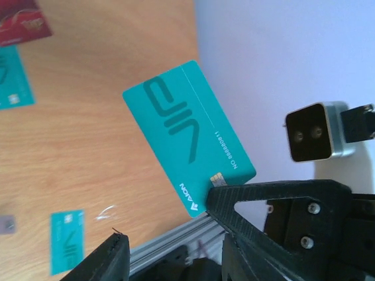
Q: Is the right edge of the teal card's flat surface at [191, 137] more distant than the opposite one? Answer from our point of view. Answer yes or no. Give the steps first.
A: Normal (right, down, forward): x=0.22, y=-0.11, z=-0.97
Result: Yes
